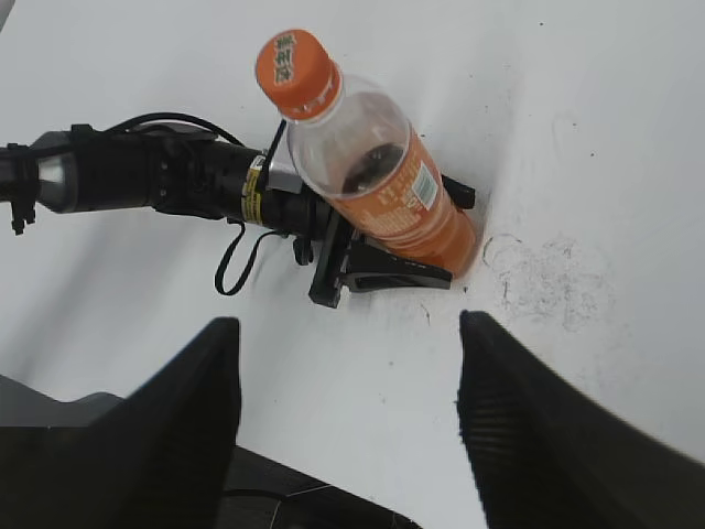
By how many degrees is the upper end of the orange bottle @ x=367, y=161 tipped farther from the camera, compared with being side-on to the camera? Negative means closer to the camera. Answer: -53
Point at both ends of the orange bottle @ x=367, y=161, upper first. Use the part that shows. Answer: x=267, y=43 and x=461, y=272
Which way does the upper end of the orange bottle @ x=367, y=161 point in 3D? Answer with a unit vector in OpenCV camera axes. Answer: (-0.46, -0.36, -0.81)
